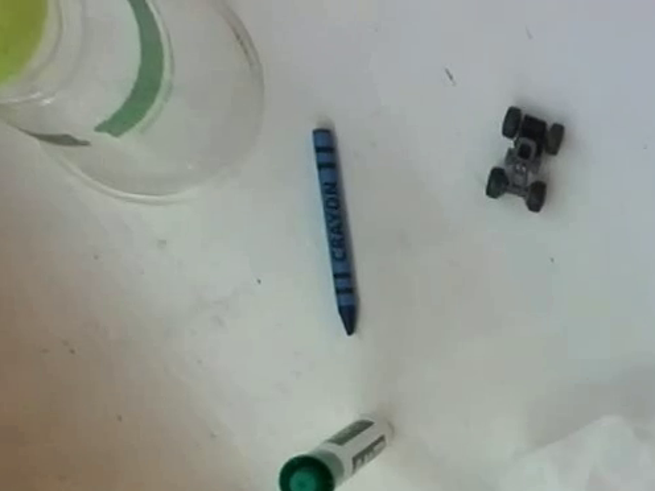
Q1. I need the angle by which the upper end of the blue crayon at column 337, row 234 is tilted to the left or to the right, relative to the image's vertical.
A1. 8° left

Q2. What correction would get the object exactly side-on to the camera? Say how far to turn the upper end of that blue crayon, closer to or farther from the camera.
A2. turn it 5° closer to the camera

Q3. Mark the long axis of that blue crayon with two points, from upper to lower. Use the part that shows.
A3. column 322, row 128 and column 351, row 334

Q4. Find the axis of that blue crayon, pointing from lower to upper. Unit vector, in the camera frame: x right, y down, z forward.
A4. (-0.10, -0.99, 0.08)

